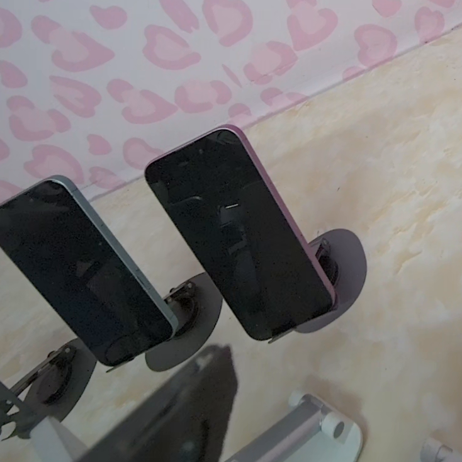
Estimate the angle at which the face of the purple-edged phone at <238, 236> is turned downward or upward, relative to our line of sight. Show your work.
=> Normal (right, down, forward): [-0.34, 0.47, -0.81]
Result: Downward by 31 degrees
